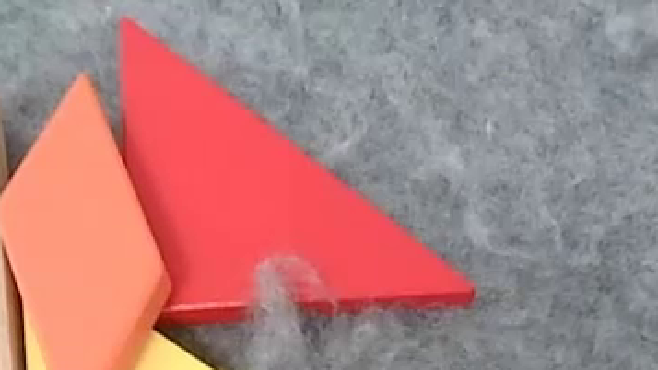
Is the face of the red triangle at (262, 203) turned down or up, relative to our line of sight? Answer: Up
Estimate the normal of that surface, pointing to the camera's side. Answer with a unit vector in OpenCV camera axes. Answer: x=0.04, y=-0.55, z=-0.84
